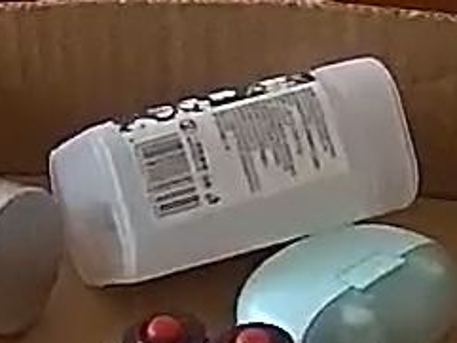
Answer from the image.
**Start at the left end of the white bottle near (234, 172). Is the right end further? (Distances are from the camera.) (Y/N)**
Y

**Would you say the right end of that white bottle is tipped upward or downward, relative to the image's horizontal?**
Up.

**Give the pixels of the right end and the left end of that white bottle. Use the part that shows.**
(408, 126) and (62, 223)

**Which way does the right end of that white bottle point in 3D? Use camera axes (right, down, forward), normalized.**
(0.92, -0.26, 0.29)

